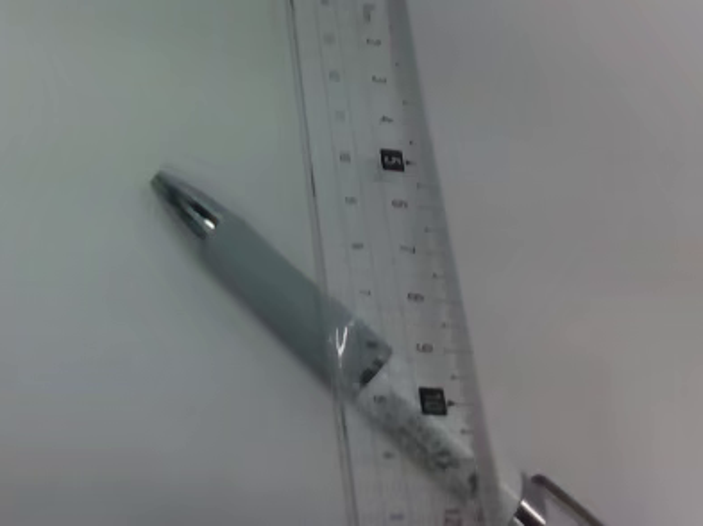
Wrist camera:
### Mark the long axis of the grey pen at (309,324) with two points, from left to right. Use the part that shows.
(156,176) and (480,490)

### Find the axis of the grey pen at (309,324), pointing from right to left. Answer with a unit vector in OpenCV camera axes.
(-0.72, -0.69, -0.05)

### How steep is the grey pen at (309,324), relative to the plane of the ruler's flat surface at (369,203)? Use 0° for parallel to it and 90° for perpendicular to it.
2°

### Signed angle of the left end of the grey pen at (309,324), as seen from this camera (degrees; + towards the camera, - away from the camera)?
3

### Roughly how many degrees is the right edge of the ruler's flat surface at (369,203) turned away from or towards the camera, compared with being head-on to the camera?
Away by 20°

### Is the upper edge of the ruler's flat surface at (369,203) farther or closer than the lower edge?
Farther

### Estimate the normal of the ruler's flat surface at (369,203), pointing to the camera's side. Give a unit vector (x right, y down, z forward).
(0.31, -0.30, -0.90)

